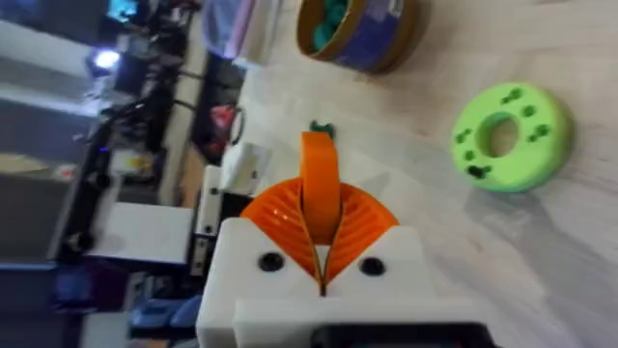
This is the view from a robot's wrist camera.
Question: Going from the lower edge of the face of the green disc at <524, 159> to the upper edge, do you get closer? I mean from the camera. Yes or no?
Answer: No

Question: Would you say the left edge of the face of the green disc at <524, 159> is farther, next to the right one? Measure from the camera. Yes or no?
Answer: Yes

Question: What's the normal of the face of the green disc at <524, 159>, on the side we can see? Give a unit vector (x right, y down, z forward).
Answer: x=-0.85, y=-0.18, z=-0.50

